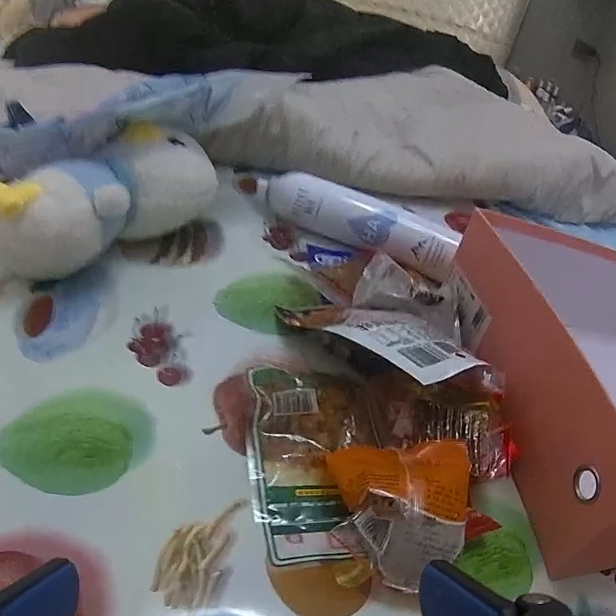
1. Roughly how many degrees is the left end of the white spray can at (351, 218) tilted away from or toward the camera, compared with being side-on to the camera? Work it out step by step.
Ends: left (244, 184); right (456, 259)
Axis, right to left (right, down, forward): (-0.93, -0.35, 0.14)
Result: 7° away from the camera
